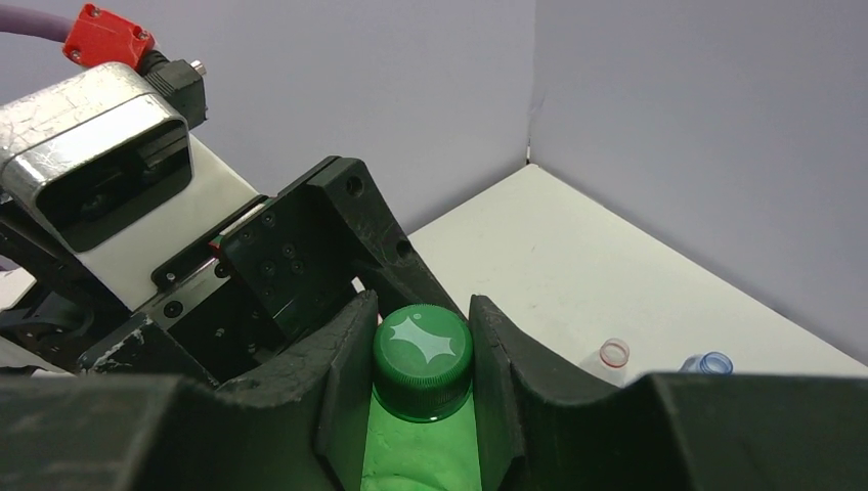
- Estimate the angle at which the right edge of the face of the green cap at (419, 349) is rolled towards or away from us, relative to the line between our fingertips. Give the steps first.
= Normal (right, down, forward): (0.06, -0.71, -0.70)
Line between the fingertips: (1.00, 0.00, 0.01)
Result: away by 3 degrees
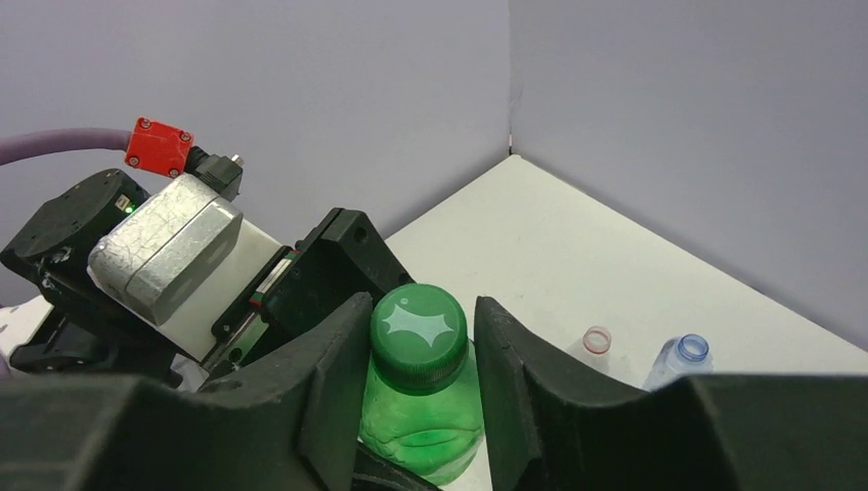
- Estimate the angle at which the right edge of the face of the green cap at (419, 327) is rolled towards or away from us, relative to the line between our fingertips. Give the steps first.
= Normal (right, down, forward): (0.00, -0.57, -0.82)
Line between the fingertips: (1.00, 0.00, 0.01)
Result: towards by 1 degree
